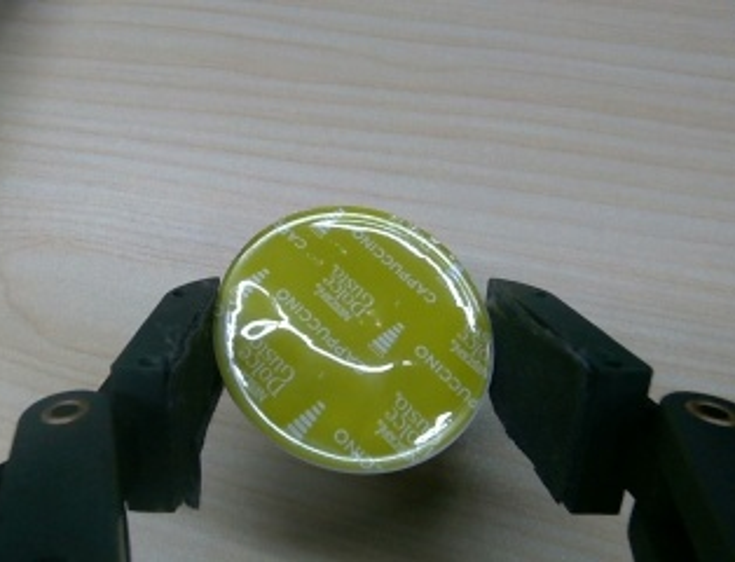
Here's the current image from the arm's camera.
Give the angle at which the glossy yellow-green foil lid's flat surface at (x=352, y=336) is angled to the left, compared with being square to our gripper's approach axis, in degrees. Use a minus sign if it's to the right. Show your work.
Normal (right, down, forward): (0.08, -0.22, -0.97)
Fingers: (-0.11, -0.31, 0.94)
Result: 2
